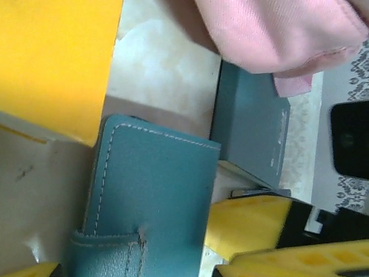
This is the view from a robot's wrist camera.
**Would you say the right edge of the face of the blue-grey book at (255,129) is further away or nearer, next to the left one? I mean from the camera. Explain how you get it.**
Normal (right, down, forward): [0.84, 0.04, -0.53]
Result: Further away

